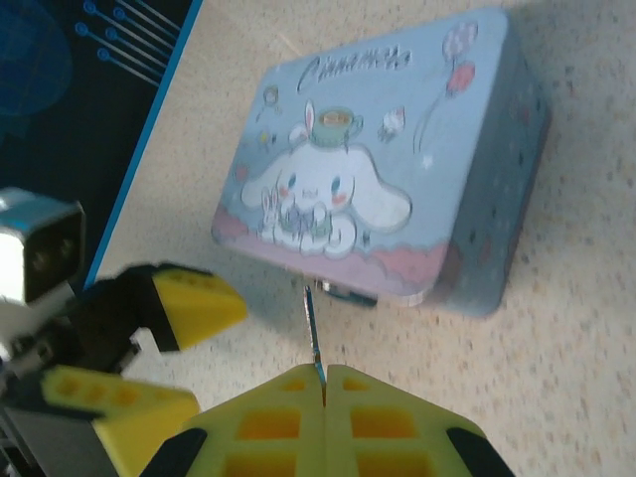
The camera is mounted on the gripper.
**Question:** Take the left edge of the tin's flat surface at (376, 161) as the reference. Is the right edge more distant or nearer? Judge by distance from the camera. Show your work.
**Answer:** Normal (right, down, forward): [-0.68, -0.26, -0.69]
Result: Nearer.

